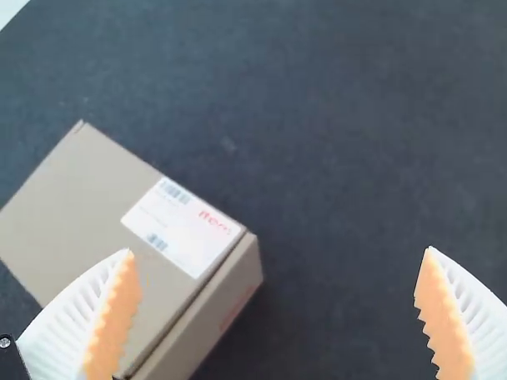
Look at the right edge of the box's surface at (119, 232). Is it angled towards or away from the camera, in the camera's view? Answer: towards
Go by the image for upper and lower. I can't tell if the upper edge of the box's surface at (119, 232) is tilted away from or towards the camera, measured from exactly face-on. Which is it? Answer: away
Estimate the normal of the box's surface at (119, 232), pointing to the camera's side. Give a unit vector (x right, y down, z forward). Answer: x=-0.08, y=-0.52, z=-0.85
